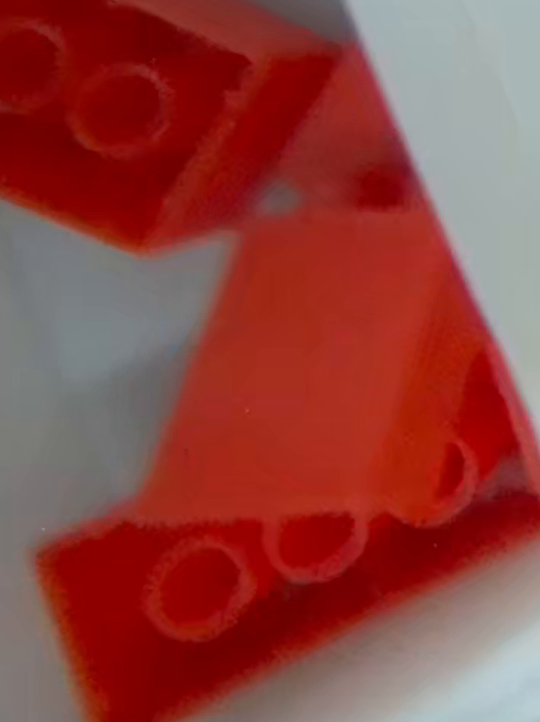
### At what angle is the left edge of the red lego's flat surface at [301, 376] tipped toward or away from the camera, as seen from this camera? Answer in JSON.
{"direction": "away", "degrees": 38}

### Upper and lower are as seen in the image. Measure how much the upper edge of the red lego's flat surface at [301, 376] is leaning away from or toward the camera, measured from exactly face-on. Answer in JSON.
{"direction": "away", "degrees": 7}

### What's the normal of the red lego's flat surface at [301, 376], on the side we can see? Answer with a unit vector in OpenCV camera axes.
[-0.62, -0.11, -0.78]

